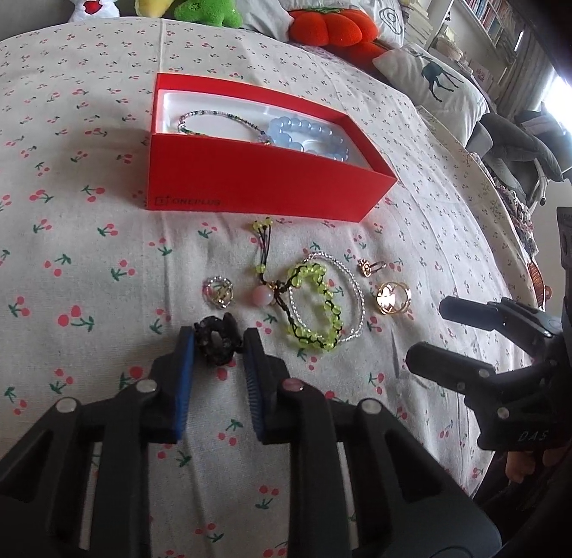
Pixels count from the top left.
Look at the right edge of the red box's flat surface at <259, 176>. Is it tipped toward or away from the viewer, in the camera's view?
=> Away from the viewer.
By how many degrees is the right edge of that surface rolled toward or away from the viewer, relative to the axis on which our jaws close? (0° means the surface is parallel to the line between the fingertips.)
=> 9° away from the viewer.
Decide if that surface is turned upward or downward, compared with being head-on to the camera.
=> Downward.
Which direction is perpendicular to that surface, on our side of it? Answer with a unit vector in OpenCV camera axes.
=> x=0.26, y=0.88, z=-0.39
